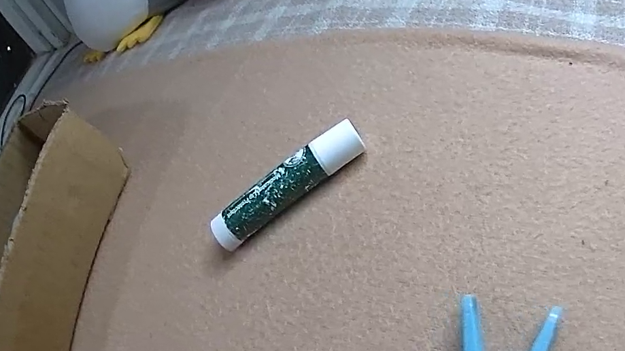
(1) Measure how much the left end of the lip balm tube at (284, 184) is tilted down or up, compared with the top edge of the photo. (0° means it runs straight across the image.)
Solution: 38 deg down
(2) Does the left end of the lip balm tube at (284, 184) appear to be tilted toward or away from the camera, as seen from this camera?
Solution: Away
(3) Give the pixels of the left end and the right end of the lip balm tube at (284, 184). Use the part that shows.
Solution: (216, 240) and (357, 132)
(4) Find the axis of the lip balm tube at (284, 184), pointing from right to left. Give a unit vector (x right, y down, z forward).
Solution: (-0.81, 0.57, 0.10)
